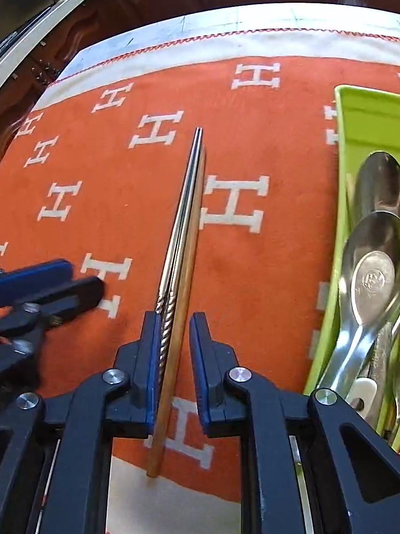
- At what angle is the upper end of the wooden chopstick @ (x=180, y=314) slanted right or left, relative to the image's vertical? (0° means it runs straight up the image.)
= 9 degrees right.
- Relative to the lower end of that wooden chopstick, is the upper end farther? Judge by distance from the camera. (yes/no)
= Yes.
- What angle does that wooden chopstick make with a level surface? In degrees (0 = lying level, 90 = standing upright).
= 0 degrees.
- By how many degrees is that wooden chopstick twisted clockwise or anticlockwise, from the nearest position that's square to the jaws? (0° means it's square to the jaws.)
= 11 degrees clockwise.
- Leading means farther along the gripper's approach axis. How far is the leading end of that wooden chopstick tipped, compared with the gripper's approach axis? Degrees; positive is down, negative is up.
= -57
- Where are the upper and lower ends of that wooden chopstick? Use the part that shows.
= (x=204, y=147) and (x=152, y=477)
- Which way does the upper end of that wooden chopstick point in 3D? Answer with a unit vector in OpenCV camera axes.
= (0.13, -0.95, 0.28)
